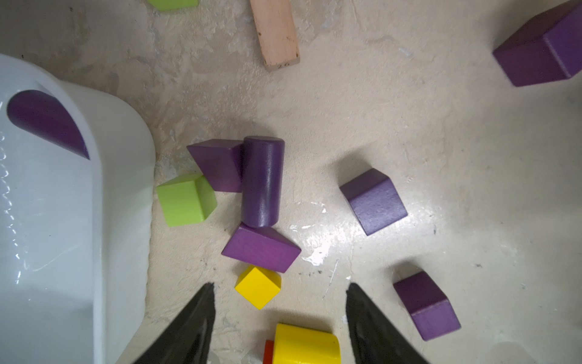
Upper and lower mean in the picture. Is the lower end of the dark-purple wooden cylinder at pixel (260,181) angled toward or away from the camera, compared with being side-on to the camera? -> away from the camera
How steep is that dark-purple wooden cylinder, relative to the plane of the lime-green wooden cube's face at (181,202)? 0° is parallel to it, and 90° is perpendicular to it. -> 1 degree
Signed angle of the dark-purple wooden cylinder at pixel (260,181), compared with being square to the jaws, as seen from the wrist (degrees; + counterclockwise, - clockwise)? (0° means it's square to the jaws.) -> -4
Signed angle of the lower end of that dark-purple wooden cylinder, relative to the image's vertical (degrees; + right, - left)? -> -2
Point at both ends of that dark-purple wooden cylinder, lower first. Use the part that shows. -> (259,227) and (262,136)
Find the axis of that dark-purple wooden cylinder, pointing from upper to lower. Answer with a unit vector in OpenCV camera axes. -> [-0.08, 0.95, 0.29]
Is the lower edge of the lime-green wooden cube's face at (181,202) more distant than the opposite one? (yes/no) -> yes
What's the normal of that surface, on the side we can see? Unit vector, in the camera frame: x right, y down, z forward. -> [0.03, 0.27, -0.96]
